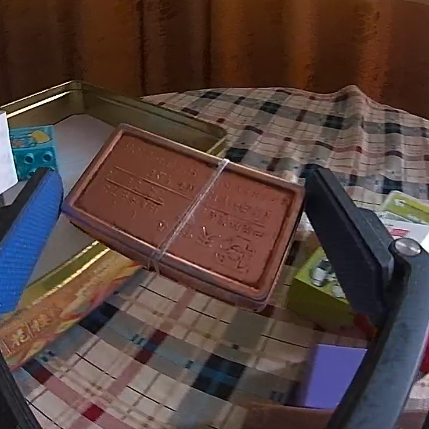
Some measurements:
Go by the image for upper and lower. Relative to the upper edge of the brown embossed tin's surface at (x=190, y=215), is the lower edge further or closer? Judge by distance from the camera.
closer
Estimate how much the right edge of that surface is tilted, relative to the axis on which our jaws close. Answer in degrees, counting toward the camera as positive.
4
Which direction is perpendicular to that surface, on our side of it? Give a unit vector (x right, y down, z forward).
[0.01, -0.42, -0.91]
